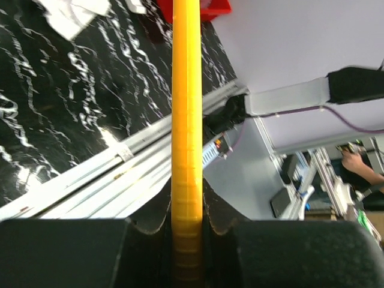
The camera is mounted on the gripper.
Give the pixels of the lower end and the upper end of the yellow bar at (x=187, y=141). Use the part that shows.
(x=188, y=280) and (x=186, y=0)
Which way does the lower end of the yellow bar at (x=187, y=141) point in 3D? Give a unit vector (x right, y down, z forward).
x=0.01, y=1.00, z=-0.09
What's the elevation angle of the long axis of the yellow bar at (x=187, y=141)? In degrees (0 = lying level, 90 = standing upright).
8°
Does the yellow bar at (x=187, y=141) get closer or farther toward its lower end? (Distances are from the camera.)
closer
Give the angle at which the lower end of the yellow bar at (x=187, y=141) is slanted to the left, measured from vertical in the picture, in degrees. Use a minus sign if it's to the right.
0
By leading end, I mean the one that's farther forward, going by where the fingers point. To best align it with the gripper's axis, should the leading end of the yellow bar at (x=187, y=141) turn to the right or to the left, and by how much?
turn it right by 2°
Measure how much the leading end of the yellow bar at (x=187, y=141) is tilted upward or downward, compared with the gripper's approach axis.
up by 36°
